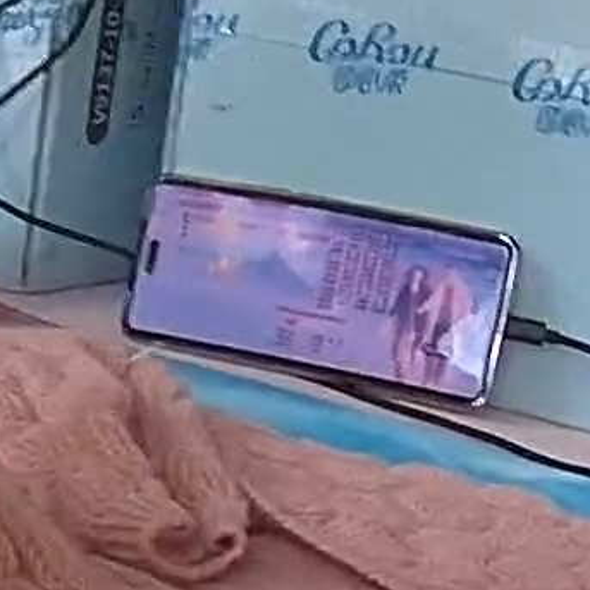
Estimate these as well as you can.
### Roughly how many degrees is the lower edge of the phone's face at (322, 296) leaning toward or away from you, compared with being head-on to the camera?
Toward me by 7 degrees.

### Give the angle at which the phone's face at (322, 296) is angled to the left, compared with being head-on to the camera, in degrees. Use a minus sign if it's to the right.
11

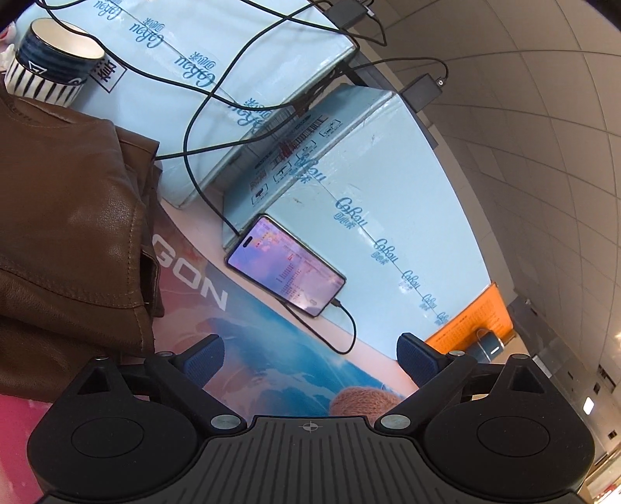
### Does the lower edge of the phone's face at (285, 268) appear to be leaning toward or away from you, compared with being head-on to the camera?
Away from me.

